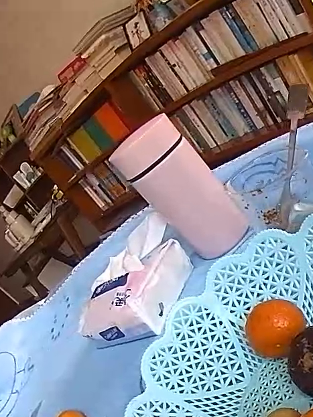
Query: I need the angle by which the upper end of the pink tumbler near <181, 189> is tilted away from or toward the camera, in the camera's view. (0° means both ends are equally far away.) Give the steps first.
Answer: Ends: upper <132, 132>; lower <231, 247>
Axis, lower to upper (right, down, forward): x=-0.66, y=-0.69, z=-0.31
Result: Toward the camera by 19 deg
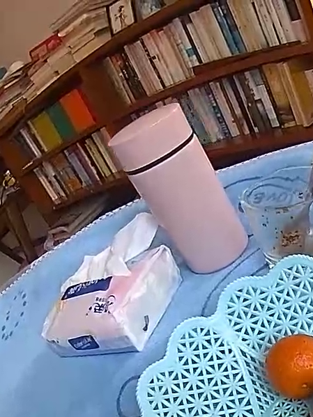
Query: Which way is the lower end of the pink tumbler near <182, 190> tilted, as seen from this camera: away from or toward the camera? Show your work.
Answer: Ends: lower <224, 266>; upper <141, 116>
Axis, upper to lower (right, down, forward): x=0.50, y=0.77, z=0.40
Result: Away from the camera
